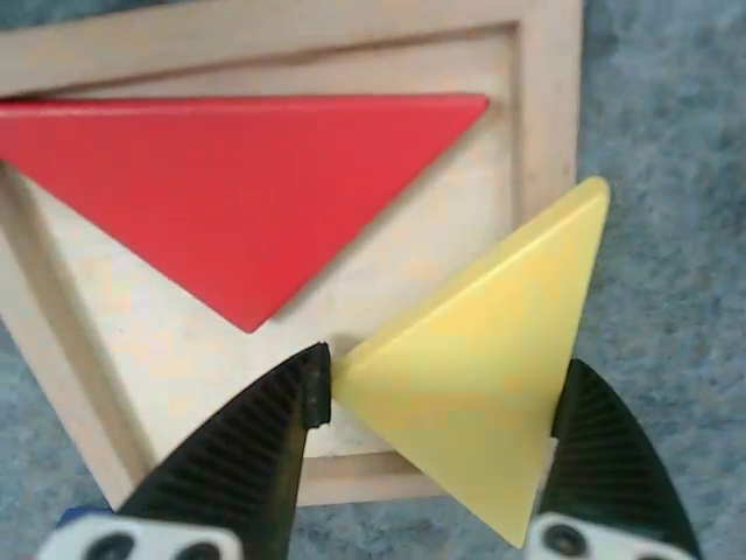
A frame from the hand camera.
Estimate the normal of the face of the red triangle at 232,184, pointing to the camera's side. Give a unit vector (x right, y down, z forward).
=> [-0.01, 0.48, -0.88]
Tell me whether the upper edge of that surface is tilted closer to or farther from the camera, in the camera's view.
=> Closer.
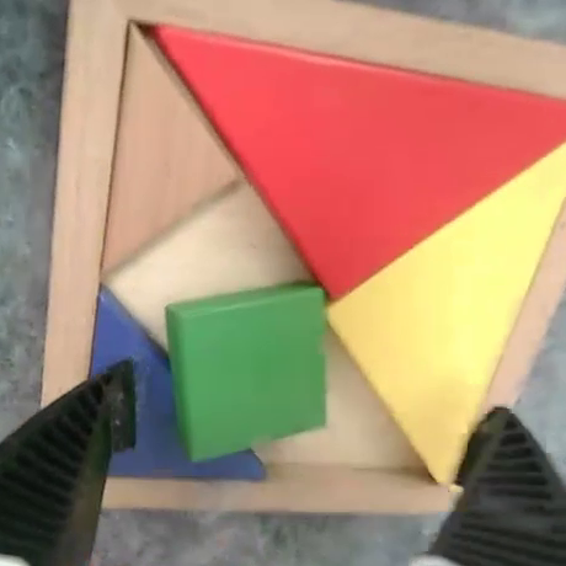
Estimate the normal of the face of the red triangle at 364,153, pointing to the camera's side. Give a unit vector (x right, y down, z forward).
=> [0.35, 0.33, -0.88]
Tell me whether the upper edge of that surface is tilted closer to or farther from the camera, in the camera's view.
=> Closer.
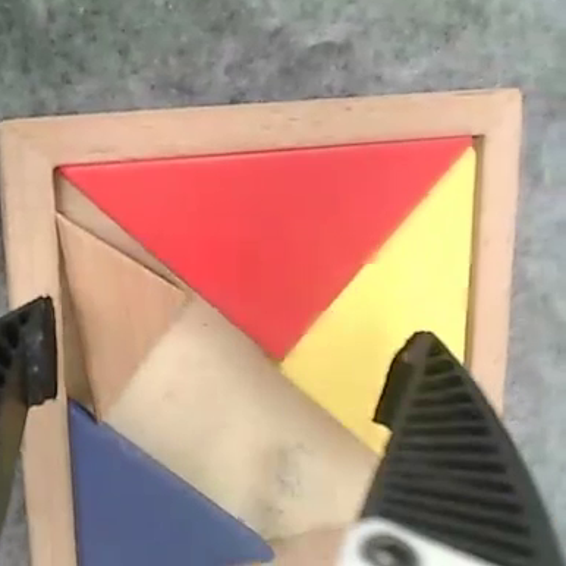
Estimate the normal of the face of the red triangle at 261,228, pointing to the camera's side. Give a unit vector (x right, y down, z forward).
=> [0.47, 0.27, -0.84]
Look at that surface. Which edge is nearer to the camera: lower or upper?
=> Upper.
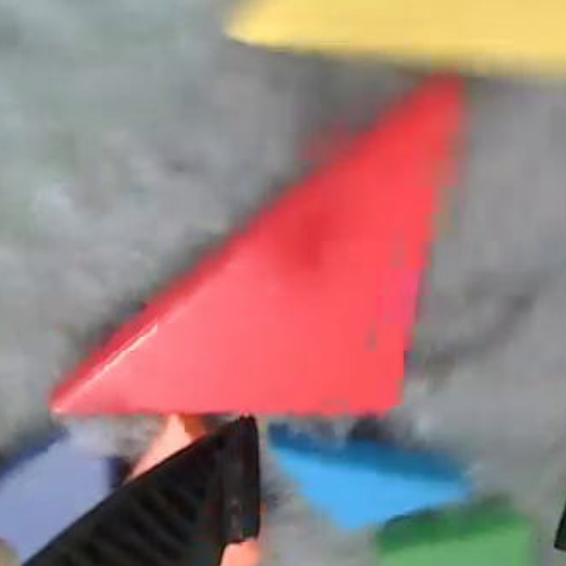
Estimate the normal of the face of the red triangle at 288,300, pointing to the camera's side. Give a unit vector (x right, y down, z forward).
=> [0.02, 0.59, -0.80]
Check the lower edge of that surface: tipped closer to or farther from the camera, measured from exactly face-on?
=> Farther.
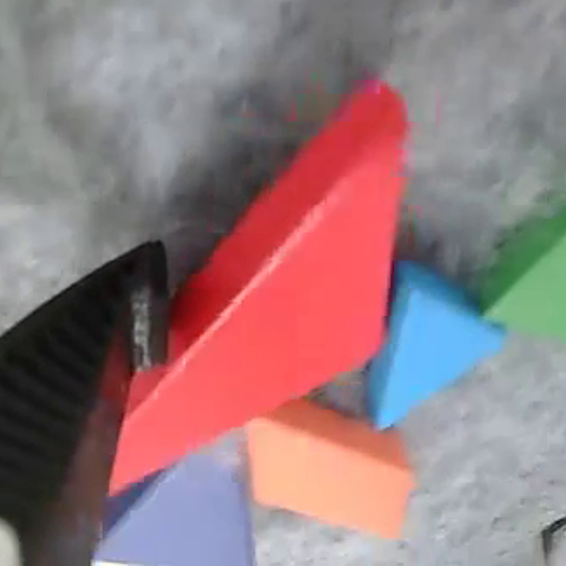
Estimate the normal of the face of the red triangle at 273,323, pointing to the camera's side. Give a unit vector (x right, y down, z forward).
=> [0.38, 0.74, -0.56]
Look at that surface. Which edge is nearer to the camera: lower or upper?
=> Upper.
